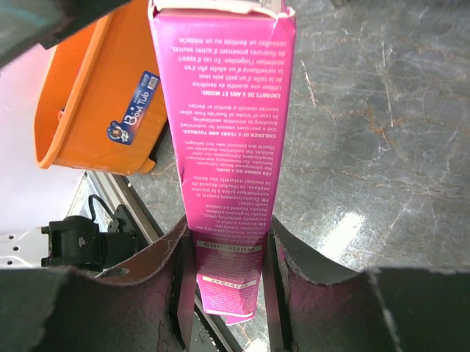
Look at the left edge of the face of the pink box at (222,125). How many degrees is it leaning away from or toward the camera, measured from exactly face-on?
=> 7 deg away
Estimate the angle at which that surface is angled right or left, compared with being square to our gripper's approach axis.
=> 5 deg left
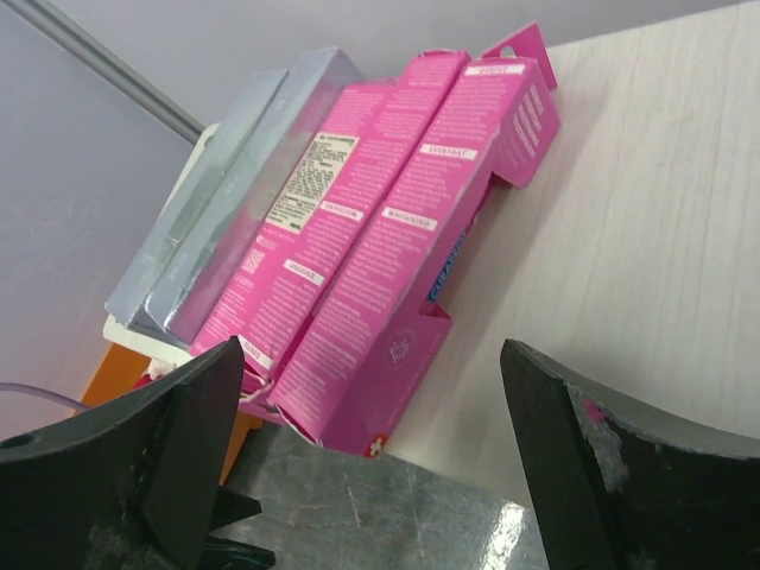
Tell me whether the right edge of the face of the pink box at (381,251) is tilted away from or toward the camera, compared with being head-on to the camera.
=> toward
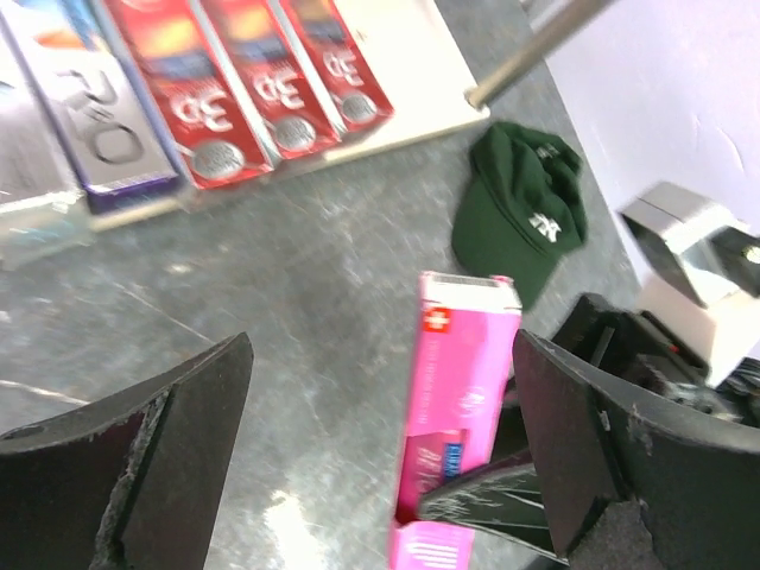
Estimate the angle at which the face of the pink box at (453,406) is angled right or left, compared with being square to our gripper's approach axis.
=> 5 deg left
